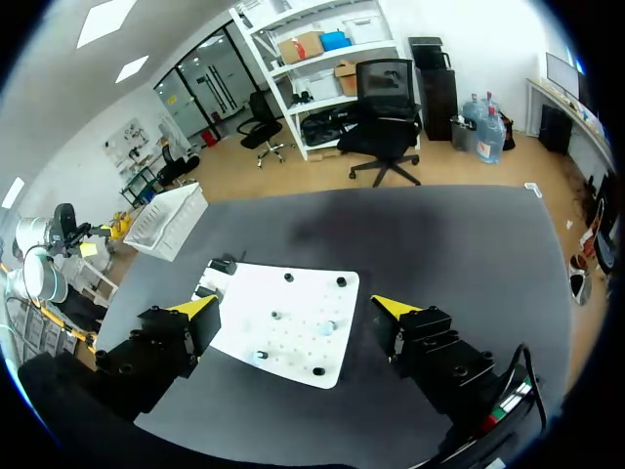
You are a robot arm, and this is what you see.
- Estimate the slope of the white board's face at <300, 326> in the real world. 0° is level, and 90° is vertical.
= 0 deg
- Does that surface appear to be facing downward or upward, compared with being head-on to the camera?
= Up
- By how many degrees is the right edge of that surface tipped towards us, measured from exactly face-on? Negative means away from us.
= 22
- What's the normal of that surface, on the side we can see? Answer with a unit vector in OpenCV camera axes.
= x=-0.32, y=-0.61, z=-0.73
